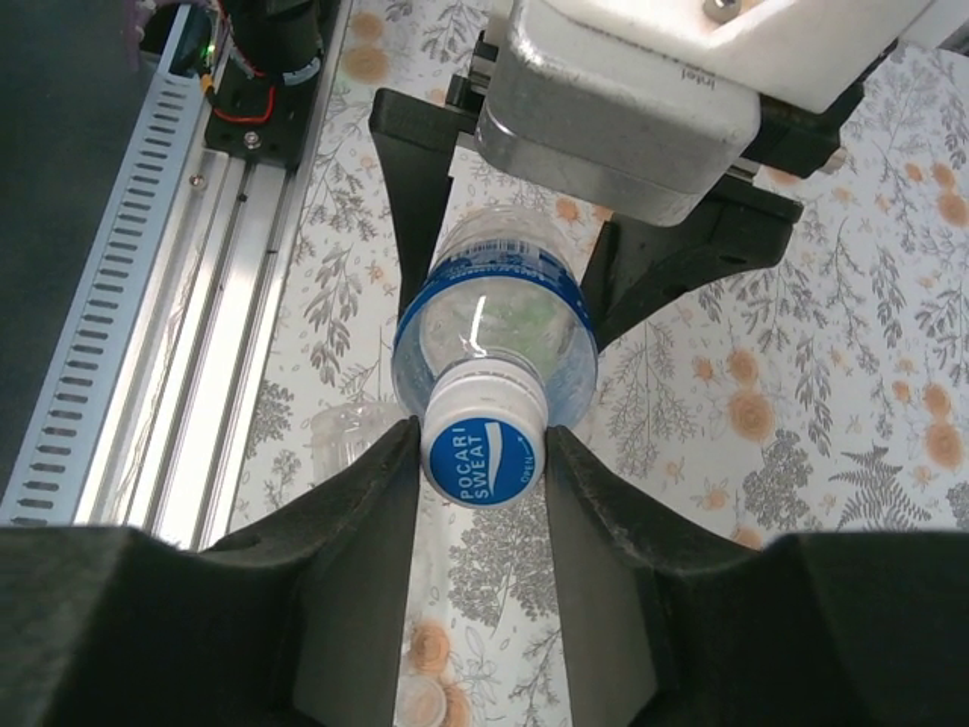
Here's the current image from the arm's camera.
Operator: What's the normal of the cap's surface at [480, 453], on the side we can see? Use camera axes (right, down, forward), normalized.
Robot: (-0.06, 0.32, -0.94)
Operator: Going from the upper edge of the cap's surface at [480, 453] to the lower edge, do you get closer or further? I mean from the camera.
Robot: further
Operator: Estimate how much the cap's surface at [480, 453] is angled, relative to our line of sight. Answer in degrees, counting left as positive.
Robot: 4
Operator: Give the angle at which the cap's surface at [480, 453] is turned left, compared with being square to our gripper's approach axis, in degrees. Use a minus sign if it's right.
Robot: 3
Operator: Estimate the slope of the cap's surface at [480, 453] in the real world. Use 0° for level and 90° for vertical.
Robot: 39 degrees
